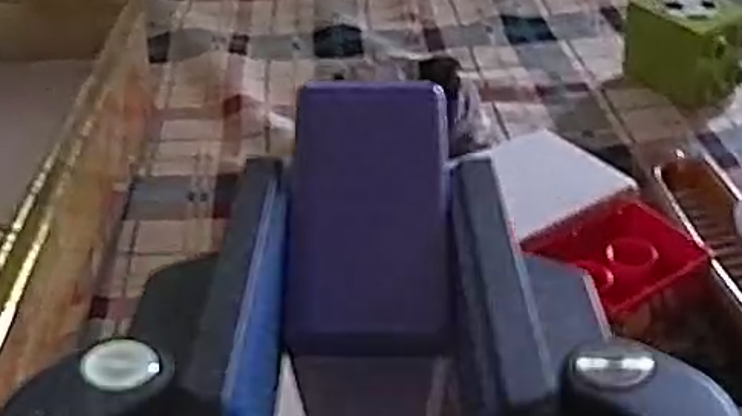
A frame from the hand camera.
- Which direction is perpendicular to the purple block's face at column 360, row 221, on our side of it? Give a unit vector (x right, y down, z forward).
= [0.02, -0.46, -0.89]
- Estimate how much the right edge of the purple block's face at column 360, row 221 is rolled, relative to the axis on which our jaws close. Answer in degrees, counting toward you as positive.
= 0
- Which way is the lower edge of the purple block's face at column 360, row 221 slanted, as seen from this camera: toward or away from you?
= Toward me
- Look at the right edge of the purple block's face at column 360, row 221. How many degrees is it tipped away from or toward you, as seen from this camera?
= Away from me by 1°
